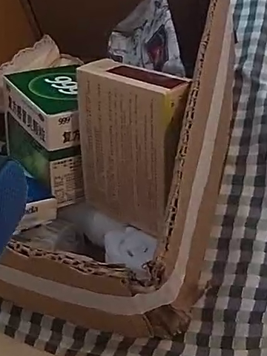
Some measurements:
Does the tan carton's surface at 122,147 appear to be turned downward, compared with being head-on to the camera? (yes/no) yes
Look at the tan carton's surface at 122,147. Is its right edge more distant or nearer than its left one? nearer
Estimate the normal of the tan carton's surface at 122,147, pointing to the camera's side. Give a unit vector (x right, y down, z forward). (-0.58, 0.43, -0.69)
